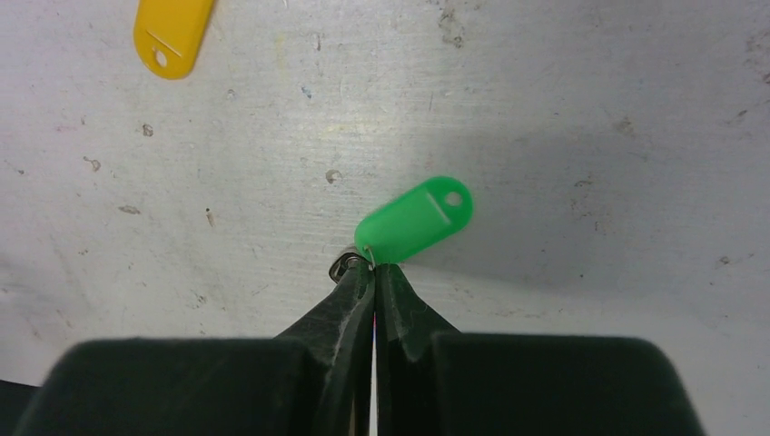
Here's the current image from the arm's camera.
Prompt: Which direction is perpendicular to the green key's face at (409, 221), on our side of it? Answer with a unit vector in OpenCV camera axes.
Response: [-0.22, 0.41, -0.88]

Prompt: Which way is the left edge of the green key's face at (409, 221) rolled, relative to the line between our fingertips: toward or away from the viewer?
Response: away

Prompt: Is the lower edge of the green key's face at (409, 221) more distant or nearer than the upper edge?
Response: more distant

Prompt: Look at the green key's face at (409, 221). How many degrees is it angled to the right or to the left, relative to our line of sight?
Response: left by 10 deg

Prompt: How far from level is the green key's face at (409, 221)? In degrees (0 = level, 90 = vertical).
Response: 5 deg

